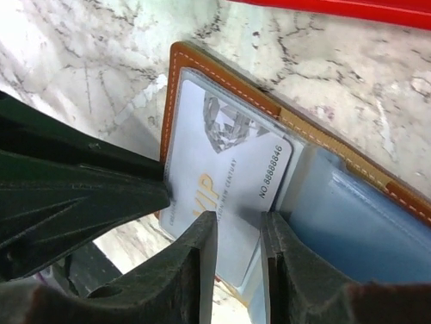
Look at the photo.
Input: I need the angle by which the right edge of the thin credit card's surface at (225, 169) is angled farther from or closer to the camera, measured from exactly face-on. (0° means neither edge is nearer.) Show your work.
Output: Normal (right, down, forward): x=-0.67, y=0.30, z=-0.68
Result: 43° closer
